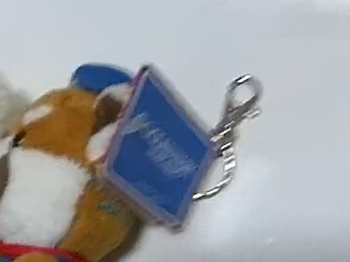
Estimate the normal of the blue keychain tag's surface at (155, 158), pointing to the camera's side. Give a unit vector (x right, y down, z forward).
[0.82, 0.17, -0.54]
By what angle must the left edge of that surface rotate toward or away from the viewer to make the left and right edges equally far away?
turn it 55 degrees away from the viewer
